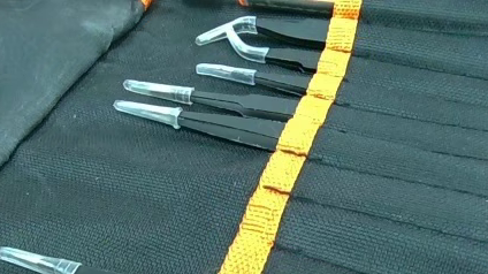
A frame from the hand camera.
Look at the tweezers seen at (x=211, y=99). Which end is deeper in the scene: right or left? left
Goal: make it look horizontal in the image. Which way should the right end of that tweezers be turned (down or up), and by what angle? turn it up by 9°
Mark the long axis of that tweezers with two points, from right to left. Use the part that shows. (x=295, y=113) and (x=123, y=85)
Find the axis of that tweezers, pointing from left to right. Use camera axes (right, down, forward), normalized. x=0.93, y=0.16, z=-0.32
